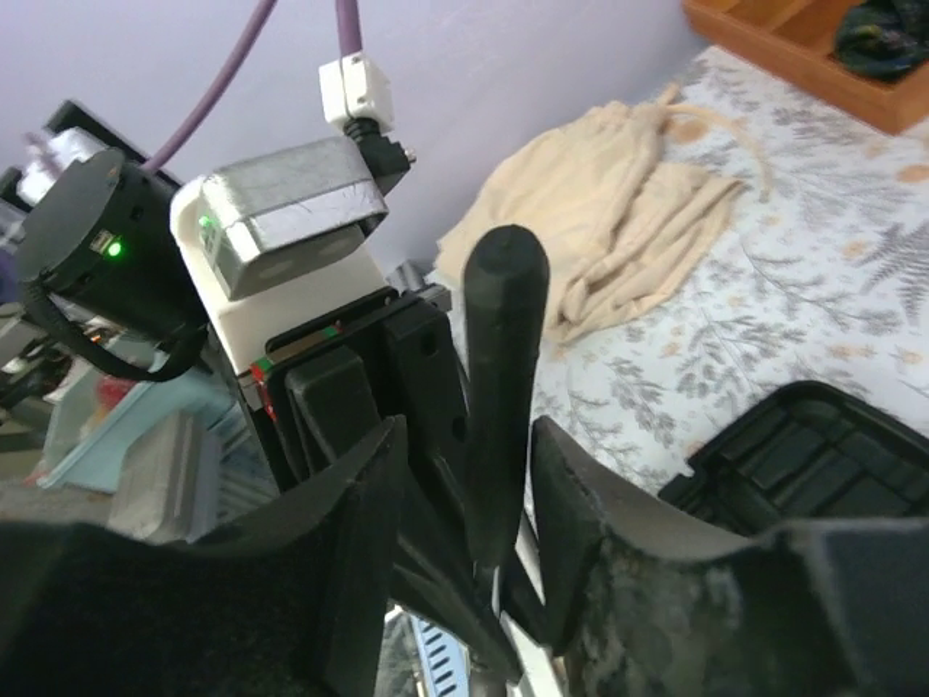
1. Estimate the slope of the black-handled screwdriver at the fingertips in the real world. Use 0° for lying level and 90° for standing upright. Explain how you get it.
Ends: lower 488,571; upper 512,225
Axis, upper to lower (right, down, forward): (0.00, 0.75, 0.67)
Up: (-0.57, -0.51, -0.65)
Result: 54 deg.
